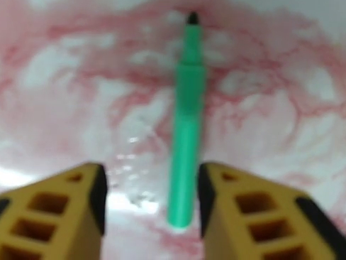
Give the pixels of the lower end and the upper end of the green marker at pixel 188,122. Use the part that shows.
178,228 and 194,13

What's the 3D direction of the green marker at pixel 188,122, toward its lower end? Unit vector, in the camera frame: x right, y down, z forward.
(-0.05, 0.96, 0.26)

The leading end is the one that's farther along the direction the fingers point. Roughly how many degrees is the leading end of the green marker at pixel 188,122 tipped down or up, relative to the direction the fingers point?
60° up

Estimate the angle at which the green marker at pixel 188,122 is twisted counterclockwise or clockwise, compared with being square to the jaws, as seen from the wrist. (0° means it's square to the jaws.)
4° clockwise

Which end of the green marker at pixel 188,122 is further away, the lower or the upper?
lower

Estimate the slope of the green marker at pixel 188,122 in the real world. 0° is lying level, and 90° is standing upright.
3°

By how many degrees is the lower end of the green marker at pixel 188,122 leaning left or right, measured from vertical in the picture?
4° left

